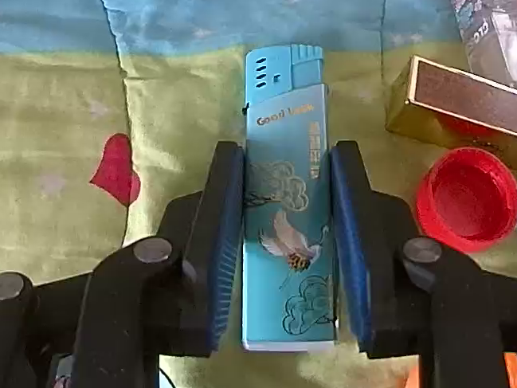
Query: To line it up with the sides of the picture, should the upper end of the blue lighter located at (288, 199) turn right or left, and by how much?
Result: Turn it 2° right.
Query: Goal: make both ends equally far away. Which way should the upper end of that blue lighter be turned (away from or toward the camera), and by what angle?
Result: Turn it 15° toward the camera.
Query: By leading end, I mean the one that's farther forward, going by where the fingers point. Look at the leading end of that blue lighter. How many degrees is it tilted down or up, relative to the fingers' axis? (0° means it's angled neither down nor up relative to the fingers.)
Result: 41° up.
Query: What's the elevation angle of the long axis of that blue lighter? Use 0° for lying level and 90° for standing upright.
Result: 4°.
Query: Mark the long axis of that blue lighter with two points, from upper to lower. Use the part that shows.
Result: (283, 45) and (293, 351)
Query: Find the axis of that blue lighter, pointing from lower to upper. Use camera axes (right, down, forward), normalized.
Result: [-0.01, -0.97, 0.25]
